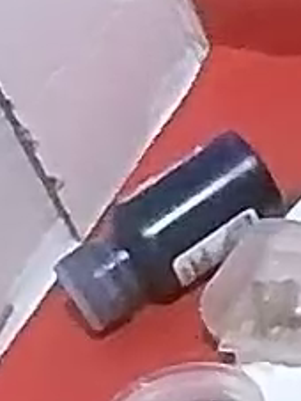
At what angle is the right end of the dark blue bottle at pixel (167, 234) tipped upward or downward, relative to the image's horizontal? Up by 39°
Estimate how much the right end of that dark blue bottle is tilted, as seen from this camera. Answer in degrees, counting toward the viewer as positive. 1
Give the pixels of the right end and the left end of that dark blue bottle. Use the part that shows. (262, 159) and (74, 310)
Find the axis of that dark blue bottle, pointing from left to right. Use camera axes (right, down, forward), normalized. (0.79, -0.62, -0.01)
